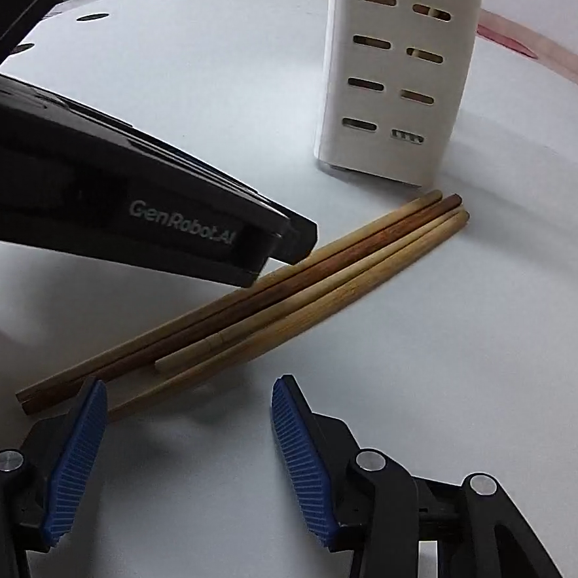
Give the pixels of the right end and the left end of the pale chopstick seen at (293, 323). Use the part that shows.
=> (469, 217) and (108, 417)
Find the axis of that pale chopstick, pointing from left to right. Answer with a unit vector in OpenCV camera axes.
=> [0.78, -0.39, 0.48]
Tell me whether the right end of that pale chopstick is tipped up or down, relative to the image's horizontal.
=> up
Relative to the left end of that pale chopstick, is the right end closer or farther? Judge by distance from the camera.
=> farther
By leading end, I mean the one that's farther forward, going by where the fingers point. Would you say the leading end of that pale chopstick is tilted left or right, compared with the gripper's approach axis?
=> right
